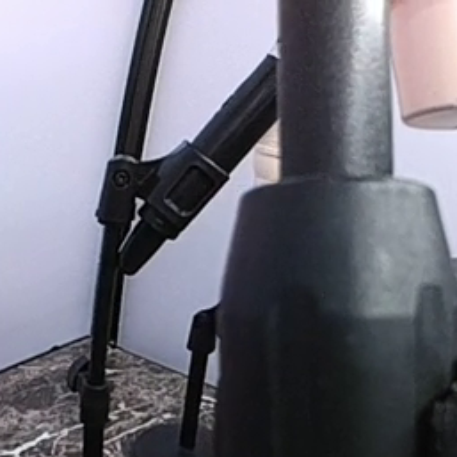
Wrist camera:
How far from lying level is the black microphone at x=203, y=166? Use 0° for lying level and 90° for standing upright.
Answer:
59°
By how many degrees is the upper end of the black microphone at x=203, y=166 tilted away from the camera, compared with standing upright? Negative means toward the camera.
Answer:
6
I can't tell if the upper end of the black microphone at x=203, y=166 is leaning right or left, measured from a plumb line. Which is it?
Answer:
right
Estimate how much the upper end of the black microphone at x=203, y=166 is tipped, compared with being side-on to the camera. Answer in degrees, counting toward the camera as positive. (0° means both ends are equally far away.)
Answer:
0
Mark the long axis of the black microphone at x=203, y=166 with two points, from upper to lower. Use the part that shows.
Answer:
x=290, y=69 and x=121, y=268
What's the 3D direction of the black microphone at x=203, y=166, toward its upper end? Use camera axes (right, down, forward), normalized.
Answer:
[0.64, -0.77, -0.06]
